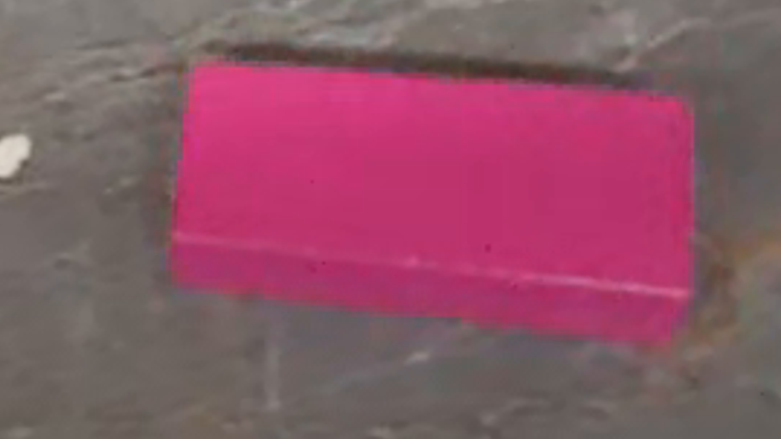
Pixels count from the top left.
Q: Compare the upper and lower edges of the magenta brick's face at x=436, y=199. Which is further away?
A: Upper.
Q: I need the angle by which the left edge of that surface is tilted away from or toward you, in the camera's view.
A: Toward by 6 deg.
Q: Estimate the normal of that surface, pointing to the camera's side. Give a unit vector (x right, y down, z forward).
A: x=0.08, y=-0.46, z=-0.88
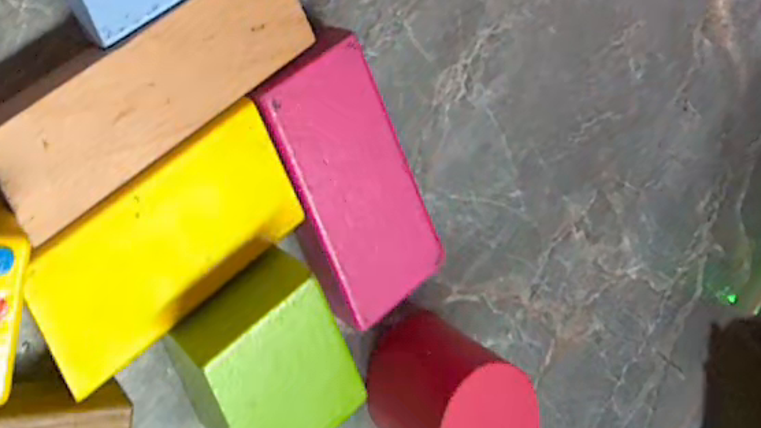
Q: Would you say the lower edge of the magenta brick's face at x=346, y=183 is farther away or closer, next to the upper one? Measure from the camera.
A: Farther away.
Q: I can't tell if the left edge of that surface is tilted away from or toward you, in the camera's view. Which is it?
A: Toward.
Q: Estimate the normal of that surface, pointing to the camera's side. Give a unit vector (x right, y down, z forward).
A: x=0.54, y=0.23, z=-0.81
